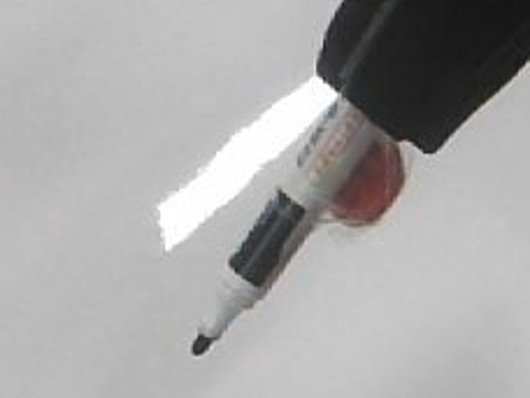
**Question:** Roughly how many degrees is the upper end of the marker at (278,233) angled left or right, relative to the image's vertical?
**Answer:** Right by 34 degrees

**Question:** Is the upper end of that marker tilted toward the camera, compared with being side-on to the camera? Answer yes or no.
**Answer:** Yes

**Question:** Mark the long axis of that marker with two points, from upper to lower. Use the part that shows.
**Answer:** (360,111) and (196,354)

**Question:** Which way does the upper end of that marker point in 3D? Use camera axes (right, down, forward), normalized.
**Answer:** x=0.53, y=-0.79, z=-0.32

